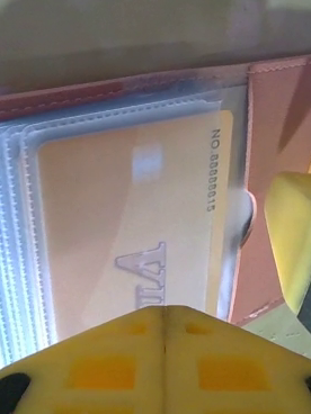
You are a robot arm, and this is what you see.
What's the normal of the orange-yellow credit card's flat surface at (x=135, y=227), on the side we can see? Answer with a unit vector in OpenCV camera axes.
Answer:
[0.50, 0.43, -0.75]
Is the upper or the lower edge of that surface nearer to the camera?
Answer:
The upper edge
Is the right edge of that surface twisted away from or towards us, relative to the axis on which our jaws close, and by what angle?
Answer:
Away from us by 31 degrees
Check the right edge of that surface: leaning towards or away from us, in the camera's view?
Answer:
Away from us
